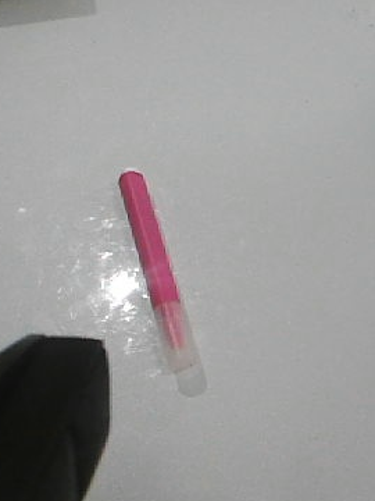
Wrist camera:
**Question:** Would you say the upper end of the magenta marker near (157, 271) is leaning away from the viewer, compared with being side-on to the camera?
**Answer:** Yes

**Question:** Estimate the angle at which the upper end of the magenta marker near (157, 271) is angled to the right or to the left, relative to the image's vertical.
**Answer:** 16° left

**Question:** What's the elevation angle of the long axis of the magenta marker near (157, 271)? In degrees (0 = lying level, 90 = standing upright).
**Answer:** 5°

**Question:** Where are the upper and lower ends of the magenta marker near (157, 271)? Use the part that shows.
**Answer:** (128, 171) and (186, 370)

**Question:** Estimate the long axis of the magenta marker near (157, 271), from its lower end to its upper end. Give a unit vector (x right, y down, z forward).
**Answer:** (-0.27, -0.85, 0.45)

